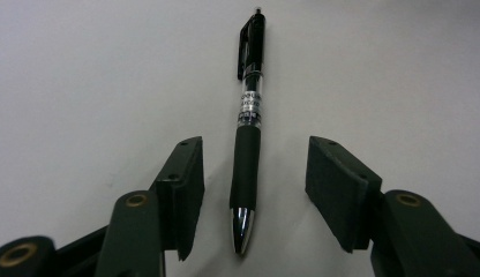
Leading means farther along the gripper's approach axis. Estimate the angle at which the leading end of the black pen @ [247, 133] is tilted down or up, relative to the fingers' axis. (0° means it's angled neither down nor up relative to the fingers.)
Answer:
up by 42 deg
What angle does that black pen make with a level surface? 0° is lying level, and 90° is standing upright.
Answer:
0 deg
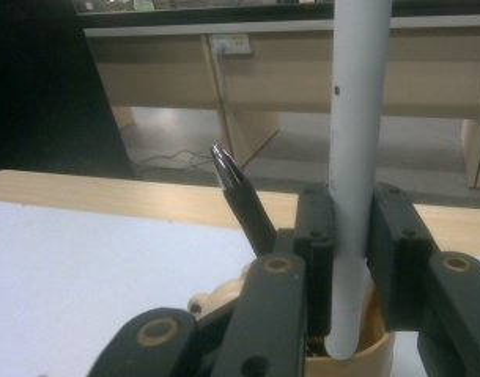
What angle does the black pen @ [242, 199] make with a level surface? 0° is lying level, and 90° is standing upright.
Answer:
65 deg
